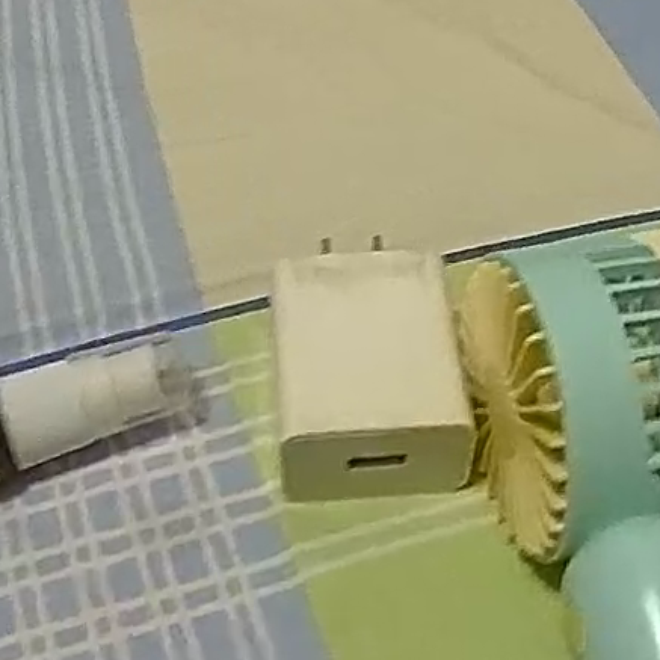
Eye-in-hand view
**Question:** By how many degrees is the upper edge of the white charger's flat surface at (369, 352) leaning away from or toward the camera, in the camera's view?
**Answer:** 38° away from the camera

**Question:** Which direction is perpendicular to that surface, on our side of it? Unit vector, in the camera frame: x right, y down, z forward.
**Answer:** [0.00, -0.63, -0.78]

